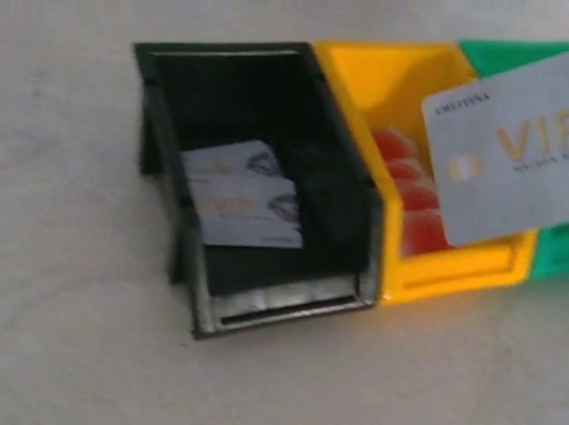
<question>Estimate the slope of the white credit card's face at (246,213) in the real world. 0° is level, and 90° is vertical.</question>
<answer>5°.</answer>
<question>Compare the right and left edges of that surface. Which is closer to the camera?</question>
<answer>Left.</answer>
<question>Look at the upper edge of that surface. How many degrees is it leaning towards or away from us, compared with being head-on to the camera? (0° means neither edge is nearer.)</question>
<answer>34° away.</answer>
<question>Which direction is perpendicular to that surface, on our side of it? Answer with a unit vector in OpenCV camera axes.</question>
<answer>x=0.26, y=-0.54, z=-0.80</answer>
